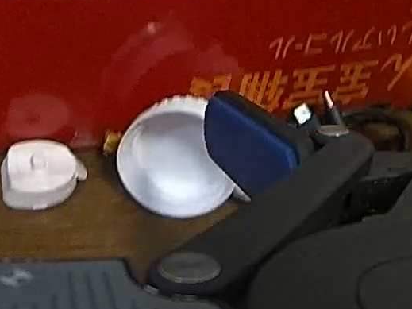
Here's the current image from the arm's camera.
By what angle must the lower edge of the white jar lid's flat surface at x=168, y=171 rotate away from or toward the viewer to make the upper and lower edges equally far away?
Turn it 23 deg toward the viewer.
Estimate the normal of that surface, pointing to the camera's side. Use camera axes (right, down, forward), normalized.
(-0.05, 0.37, -0.93)
